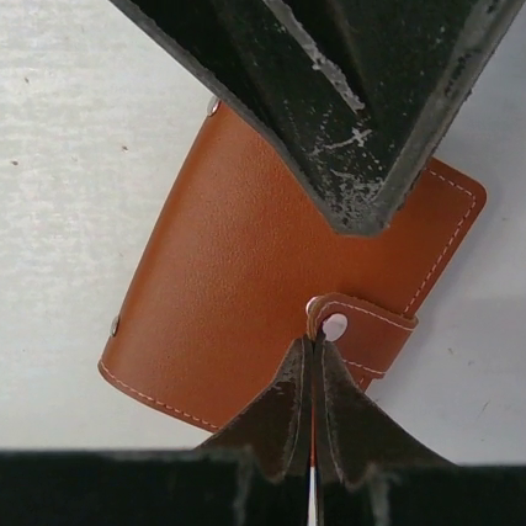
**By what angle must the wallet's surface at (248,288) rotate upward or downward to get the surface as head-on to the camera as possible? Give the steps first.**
Normal (right, down, forward): (-0.06, 0.28, -0.96)
Result: Turn it up by 19 deg.

